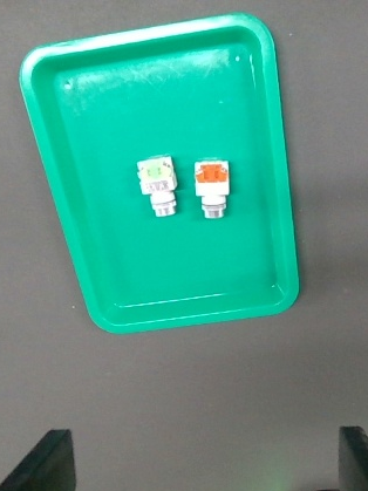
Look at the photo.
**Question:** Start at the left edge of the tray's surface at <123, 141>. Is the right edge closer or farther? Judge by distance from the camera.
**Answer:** closer

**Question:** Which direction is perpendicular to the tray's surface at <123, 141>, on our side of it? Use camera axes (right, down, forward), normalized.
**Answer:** [-0.12, 0.31, -0.94]

